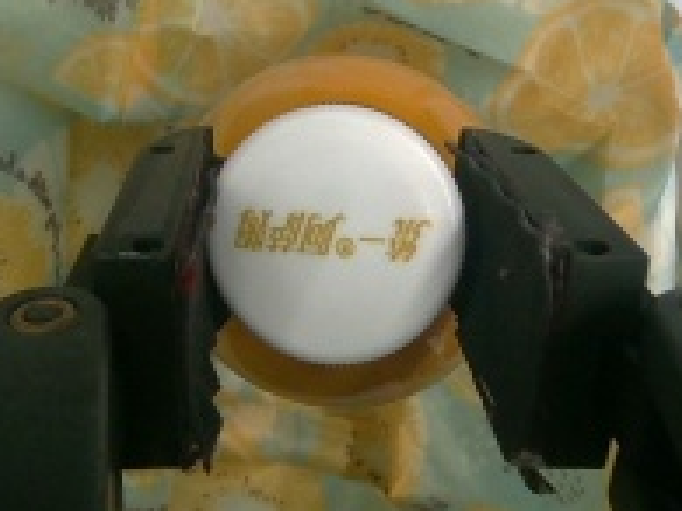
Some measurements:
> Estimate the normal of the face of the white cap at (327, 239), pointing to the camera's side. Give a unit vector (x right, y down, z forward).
[0.03, 0.15, -0.99]
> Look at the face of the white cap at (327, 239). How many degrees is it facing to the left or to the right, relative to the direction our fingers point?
4° left.
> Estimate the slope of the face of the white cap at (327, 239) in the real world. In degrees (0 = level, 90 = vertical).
6°.
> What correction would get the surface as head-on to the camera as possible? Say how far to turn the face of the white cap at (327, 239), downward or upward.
Turn it 8° up.
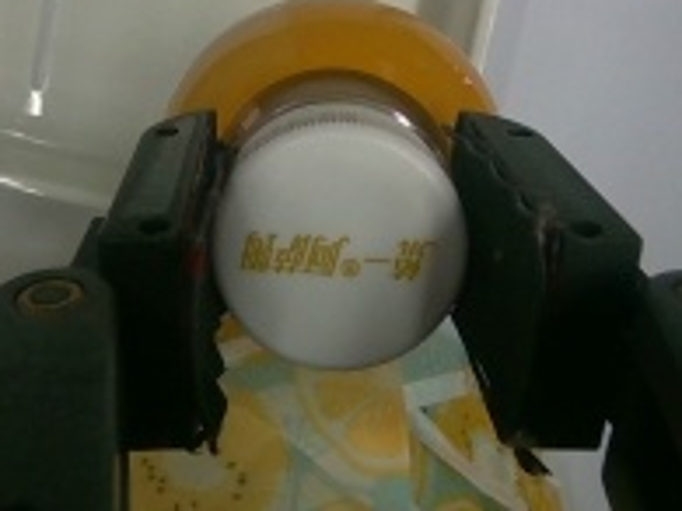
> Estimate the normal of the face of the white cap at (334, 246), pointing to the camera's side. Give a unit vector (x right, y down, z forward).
[0.04, 0.28, -0.96]
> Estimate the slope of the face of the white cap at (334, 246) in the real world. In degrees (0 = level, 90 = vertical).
2°.
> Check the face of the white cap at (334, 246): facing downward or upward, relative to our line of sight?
Down.
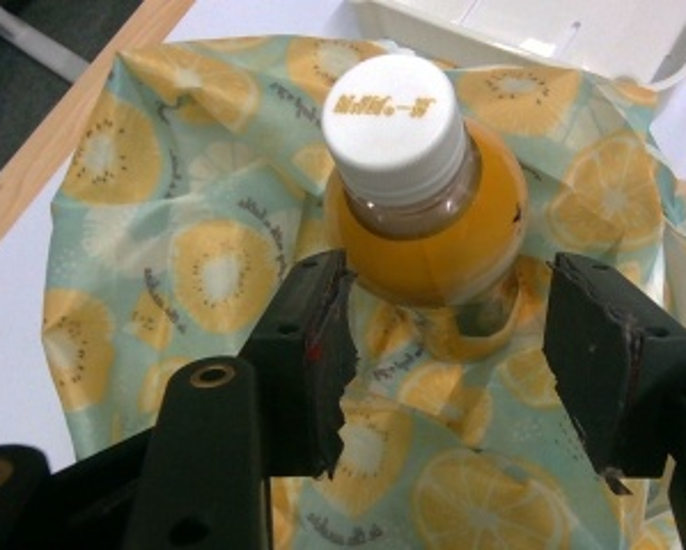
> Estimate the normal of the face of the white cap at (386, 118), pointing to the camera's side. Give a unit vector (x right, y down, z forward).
[-0.31, -0.26, -0.91]
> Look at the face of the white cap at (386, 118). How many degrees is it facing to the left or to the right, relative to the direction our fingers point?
14° left.
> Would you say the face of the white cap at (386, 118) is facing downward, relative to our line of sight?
No.
